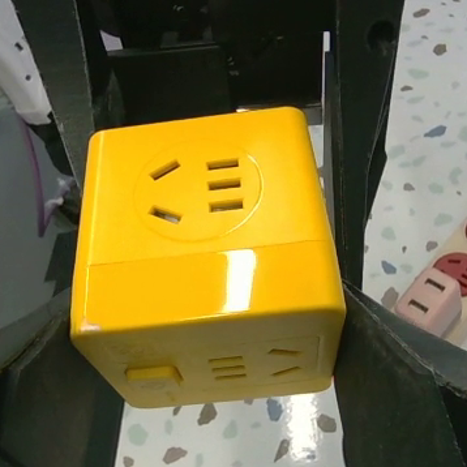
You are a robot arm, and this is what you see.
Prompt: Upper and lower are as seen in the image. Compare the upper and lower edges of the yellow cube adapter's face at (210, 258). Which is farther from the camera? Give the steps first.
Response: Normal (right, down, forward): [-0.10, -0.54, -0.84]
Result: upper

